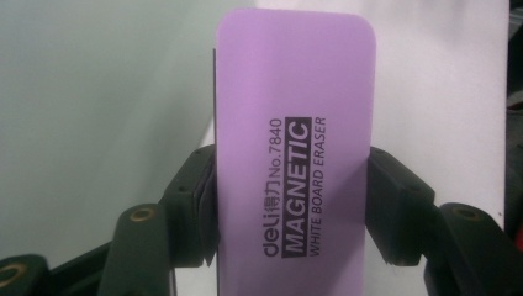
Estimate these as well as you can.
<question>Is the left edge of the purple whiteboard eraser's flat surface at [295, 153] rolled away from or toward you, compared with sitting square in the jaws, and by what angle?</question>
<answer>Toward by 6°.</answer>
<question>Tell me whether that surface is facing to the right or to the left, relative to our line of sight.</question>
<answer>Right.</answer>
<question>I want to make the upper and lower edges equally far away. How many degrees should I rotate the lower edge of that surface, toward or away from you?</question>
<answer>Turn it toward me by 5°.</answer>
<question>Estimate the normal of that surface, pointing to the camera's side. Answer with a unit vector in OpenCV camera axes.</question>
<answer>x=0.11, y=0.07, z=-0.99</answer>
